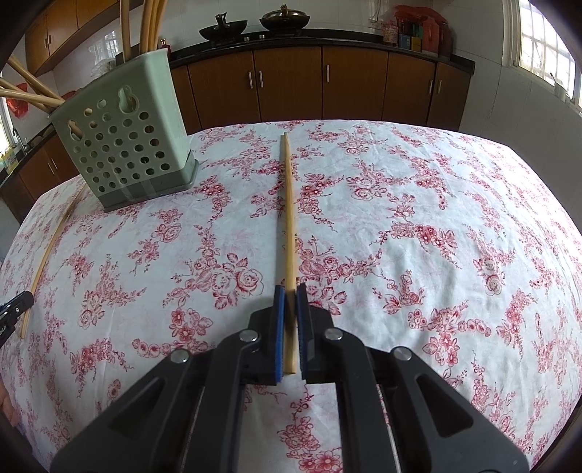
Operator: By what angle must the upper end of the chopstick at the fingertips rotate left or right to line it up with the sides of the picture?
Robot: Turn it 1° right.
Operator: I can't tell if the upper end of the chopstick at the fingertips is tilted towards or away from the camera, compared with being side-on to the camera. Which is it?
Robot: Away.
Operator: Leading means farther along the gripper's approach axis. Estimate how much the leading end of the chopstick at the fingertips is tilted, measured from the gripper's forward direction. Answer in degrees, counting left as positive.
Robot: 1
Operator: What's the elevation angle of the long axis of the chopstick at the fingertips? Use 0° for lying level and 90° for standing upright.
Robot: 0°.
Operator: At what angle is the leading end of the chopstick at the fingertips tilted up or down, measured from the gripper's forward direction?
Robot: 35° up.
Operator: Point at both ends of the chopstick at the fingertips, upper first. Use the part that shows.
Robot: [287, 132] and [292, 374]
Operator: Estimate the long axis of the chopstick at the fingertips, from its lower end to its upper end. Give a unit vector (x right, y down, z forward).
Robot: [-0.02, -0.76, 0.65]
